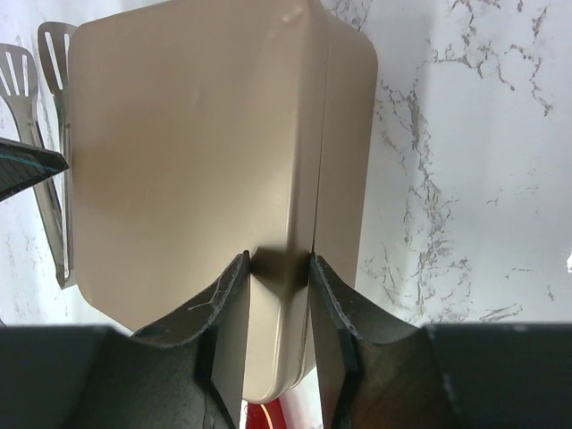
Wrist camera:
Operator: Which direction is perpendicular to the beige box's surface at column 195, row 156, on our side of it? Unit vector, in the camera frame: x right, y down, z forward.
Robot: x=-0.57, y=0.12, z=-0.81
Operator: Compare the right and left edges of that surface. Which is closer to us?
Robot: the right edge
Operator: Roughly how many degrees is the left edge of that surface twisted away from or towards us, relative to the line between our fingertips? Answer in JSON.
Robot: {"direction": "away", "degrees": 36}
